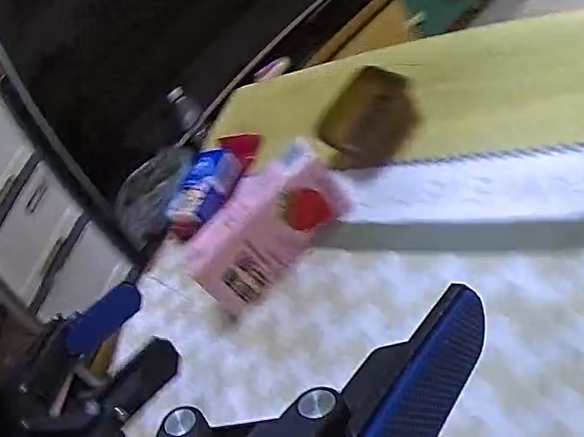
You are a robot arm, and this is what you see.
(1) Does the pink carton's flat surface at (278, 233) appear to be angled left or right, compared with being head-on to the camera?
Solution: right
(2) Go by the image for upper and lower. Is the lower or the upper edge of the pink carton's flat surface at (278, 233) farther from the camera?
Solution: the lower edge
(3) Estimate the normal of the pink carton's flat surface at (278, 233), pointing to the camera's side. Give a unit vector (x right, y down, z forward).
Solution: [0.19, 0.42, -0.89]
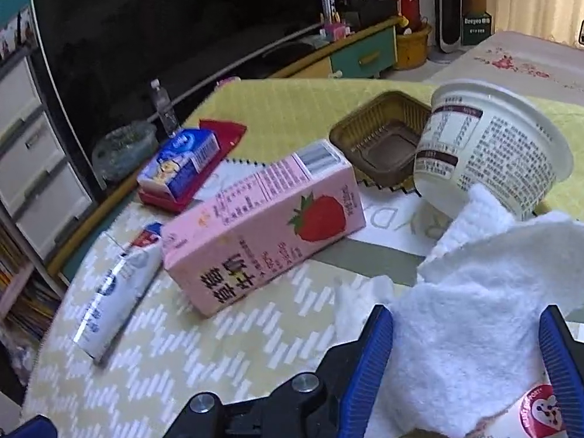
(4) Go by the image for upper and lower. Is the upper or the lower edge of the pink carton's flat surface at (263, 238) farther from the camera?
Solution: the lower edge
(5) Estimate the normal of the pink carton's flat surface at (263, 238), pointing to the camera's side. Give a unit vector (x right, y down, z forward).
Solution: [0.31, 0.49, -0.82]
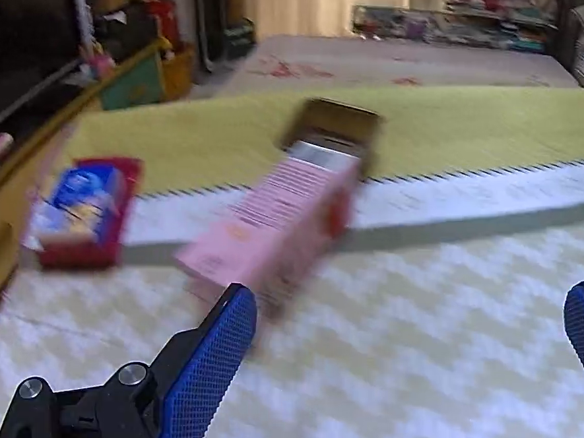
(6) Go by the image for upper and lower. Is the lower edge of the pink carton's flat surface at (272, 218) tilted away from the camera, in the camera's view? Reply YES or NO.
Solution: NO
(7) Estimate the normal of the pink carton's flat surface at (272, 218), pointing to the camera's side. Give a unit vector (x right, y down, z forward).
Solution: [-0.08, -0.73, -0.67]
